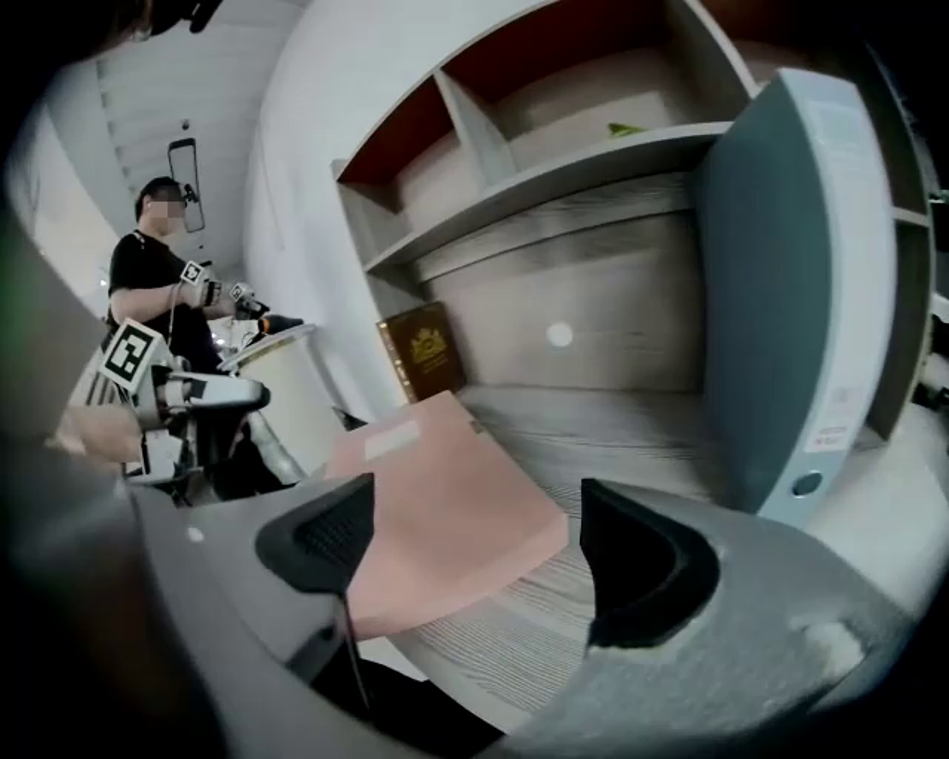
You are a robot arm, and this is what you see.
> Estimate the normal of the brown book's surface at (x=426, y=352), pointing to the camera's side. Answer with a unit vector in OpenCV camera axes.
[0.75, 0.06, -0.66]
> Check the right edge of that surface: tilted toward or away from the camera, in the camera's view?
away from the camera
